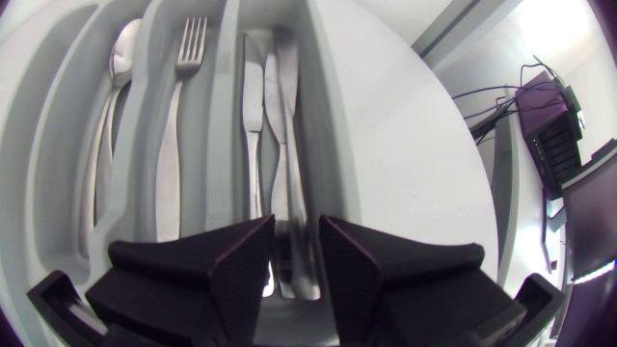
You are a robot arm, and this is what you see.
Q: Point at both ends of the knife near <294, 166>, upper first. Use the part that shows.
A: <284, 32> and <305, 300>
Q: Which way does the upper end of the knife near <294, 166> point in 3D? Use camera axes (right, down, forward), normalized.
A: (-0.10, -0.95, 0.30)
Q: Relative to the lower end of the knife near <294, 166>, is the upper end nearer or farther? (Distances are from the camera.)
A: farther
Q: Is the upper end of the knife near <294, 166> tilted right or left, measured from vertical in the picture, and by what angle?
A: left by 5°
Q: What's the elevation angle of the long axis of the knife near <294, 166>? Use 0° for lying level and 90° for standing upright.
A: 2°
